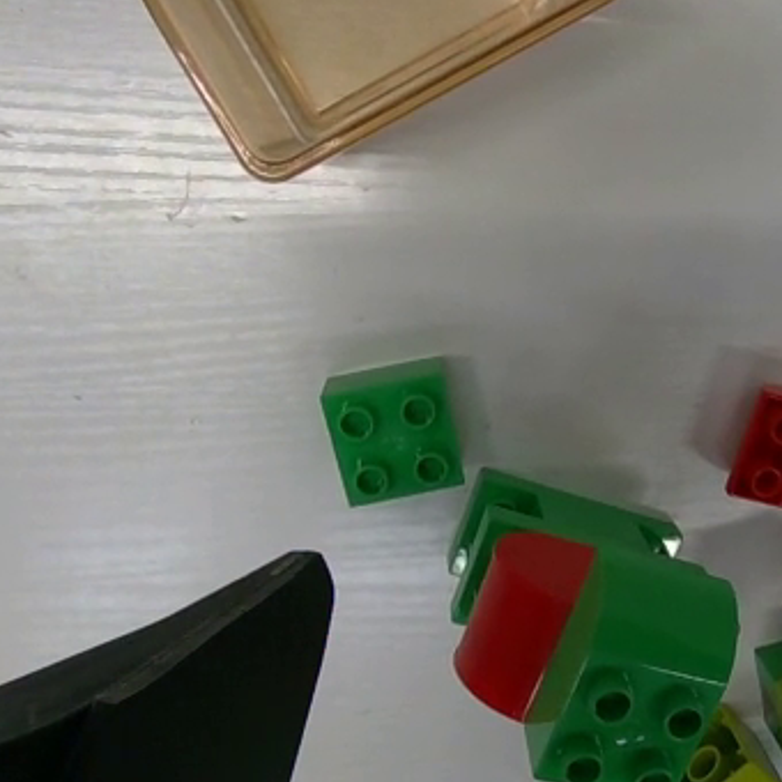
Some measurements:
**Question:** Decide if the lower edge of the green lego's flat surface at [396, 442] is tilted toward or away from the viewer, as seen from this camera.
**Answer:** Away.

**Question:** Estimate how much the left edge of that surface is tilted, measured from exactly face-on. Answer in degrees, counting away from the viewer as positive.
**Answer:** 0

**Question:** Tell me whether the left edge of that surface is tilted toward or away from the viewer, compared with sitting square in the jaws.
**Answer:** Toward.

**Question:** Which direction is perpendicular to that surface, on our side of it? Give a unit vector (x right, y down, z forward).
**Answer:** [-0.01, 0.23, -0.97]

